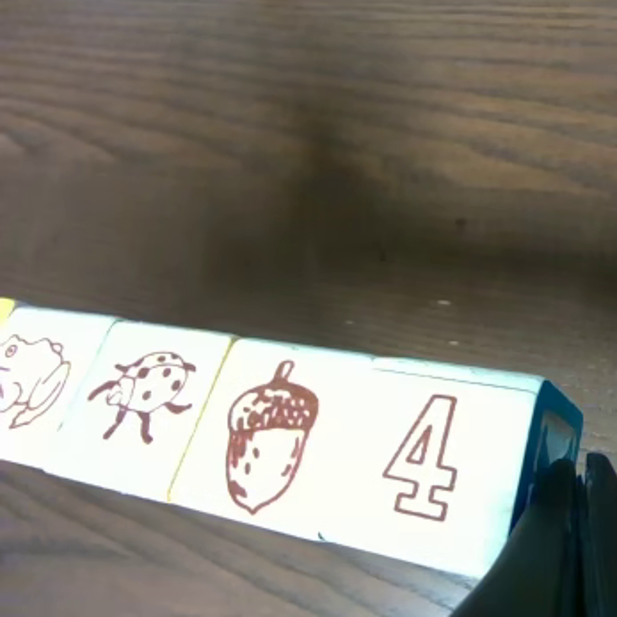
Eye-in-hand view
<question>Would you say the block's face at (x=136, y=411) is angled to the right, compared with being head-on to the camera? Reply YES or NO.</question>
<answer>NO</answer>
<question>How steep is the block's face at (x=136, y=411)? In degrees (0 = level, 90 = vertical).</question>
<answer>6 degrees</answer>
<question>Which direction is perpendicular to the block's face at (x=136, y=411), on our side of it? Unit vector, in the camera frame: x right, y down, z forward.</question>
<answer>x=-0.59, y=-0.35, z=-0.73</answer>
